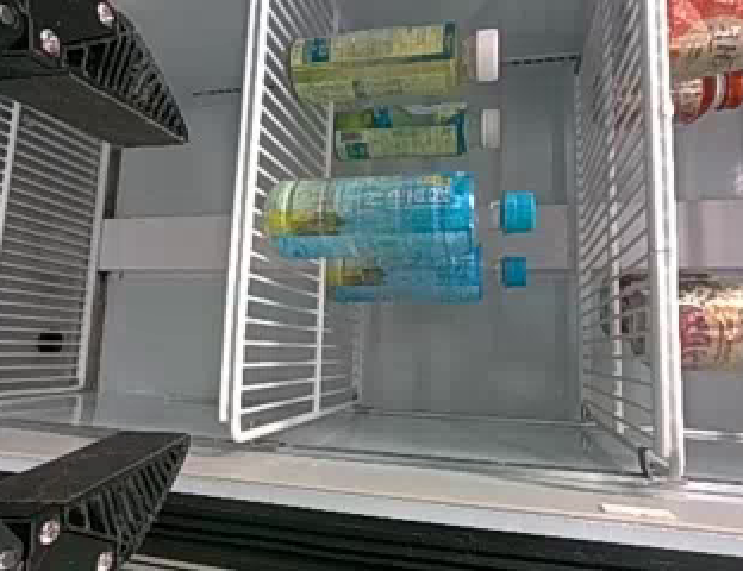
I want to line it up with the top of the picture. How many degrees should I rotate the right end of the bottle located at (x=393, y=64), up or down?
Turn it 5° down.
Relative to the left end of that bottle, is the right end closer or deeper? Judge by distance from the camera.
Closer.
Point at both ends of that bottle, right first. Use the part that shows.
(x=499, y=55) and (x=290, y=73)
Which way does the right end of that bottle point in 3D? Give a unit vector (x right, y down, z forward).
(0.98, 0.01, -0.22)
